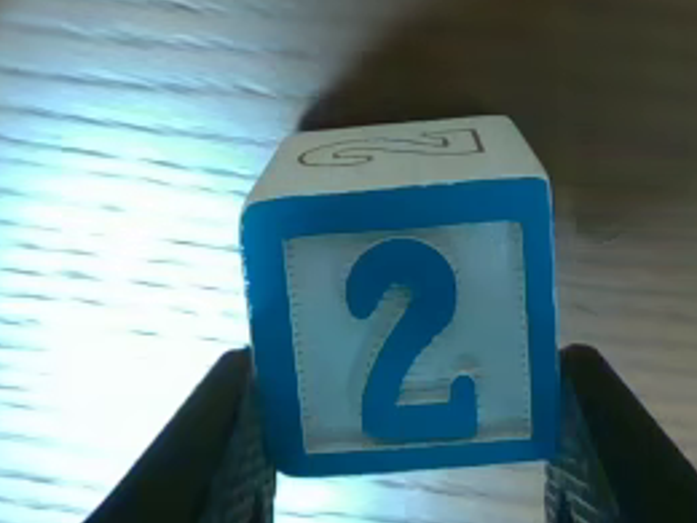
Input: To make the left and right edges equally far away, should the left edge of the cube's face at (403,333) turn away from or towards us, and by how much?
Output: Turn it towards us by 1°.
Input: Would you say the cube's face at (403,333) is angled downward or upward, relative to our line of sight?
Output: Down.
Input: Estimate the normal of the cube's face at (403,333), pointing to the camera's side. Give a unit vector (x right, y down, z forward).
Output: (-0.08, 0.31, -0.95)
